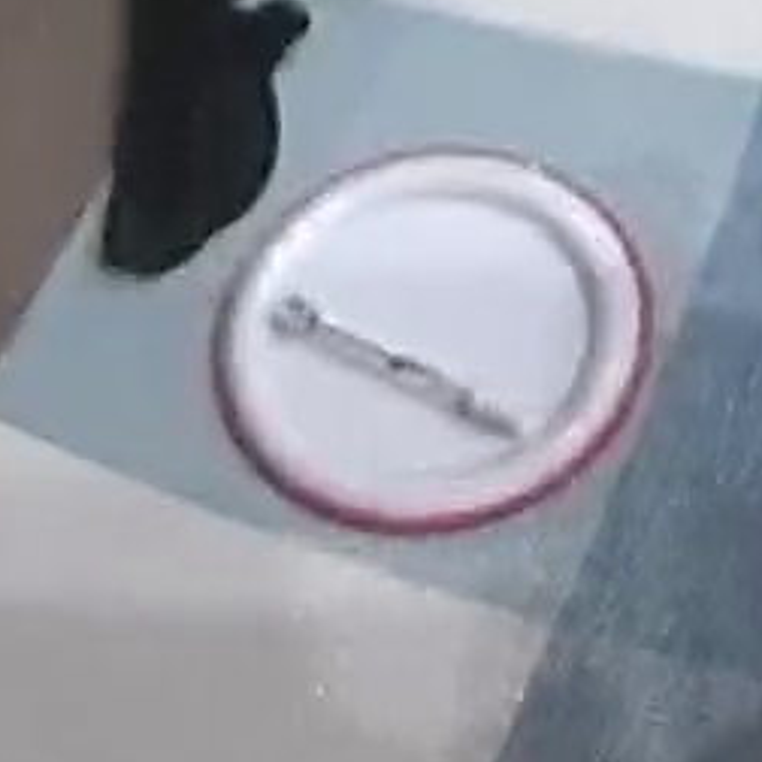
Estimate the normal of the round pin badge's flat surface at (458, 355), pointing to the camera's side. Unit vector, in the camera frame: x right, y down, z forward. [-0.19, -0.34, -0.92]
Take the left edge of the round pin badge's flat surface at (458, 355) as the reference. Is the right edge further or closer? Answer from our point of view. Closer.
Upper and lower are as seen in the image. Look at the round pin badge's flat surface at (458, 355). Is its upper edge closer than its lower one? No.
